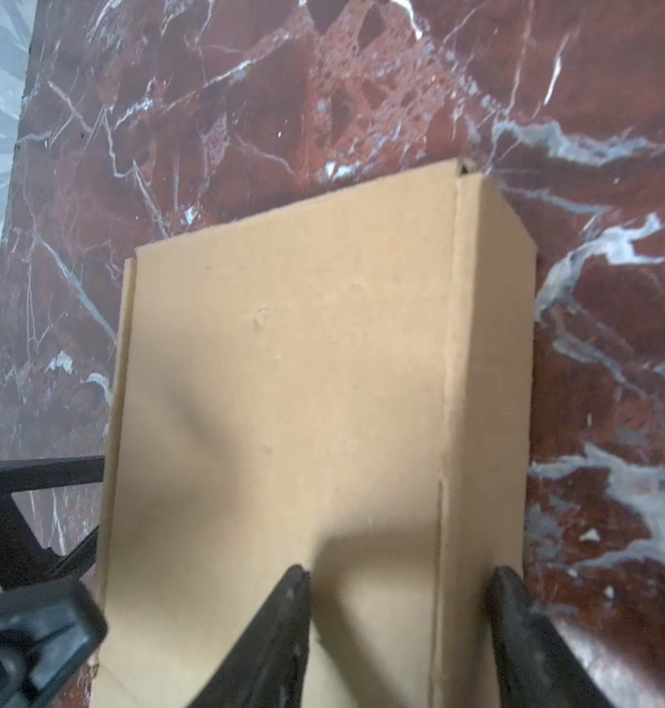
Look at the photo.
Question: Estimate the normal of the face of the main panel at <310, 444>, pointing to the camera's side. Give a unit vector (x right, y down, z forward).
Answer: x=-0.65, y=-0.10, z=-0.75

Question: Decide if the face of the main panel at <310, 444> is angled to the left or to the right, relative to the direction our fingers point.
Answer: To the left.

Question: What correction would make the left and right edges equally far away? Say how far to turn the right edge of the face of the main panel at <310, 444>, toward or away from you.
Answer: Turn it away from me by 44°.

